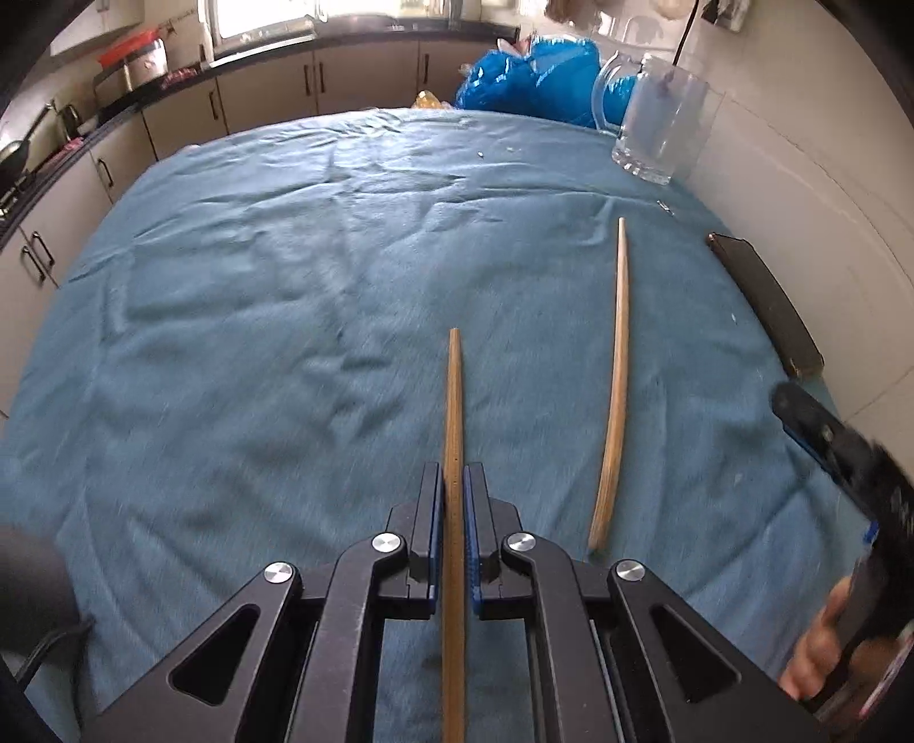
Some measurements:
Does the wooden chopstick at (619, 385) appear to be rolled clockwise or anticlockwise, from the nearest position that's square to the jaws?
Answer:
Clockwise.
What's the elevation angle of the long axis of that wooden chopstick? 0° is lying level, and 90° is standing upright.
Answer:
0°.
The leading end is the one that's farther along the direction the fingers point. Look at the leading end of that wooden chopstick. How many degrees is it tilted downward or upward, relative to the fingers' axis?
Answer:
Up by 44°.
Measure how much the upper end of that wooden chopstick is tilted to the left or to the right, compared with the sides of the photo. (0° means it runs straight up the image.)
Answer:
Right by 4°.
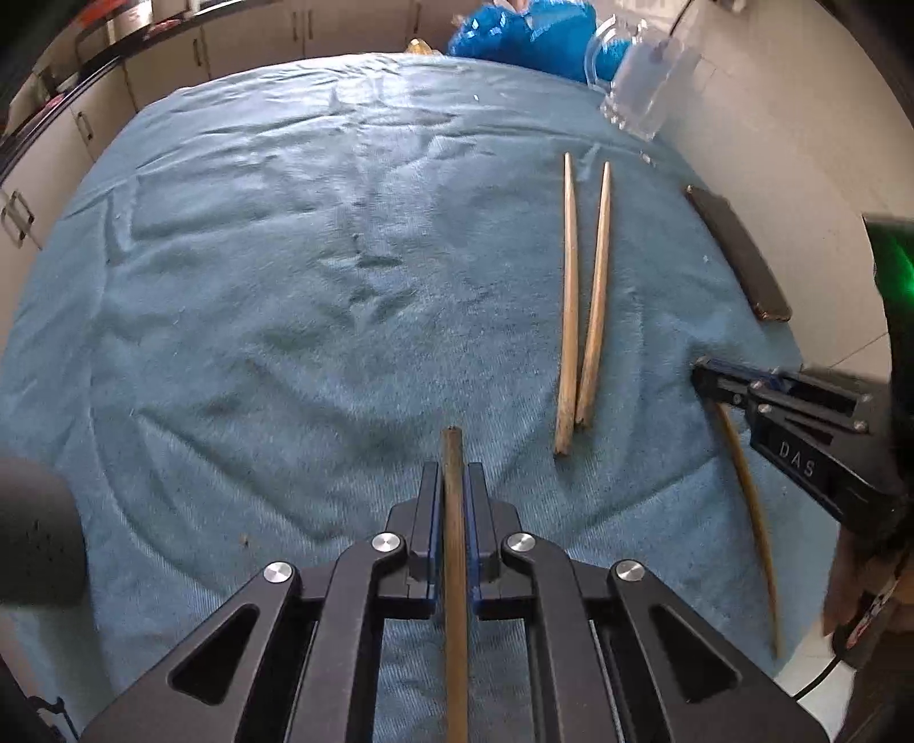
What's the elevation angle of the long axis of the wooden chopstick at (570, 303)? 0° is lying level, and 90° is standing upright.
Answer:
0°.
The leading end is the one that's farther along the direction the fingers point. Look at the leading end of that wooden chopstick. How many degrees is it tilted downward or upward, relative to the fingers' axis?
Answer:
Up by 51°.
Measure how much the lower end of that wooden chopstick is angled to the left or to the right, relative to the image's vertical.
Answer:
Left by 1°.
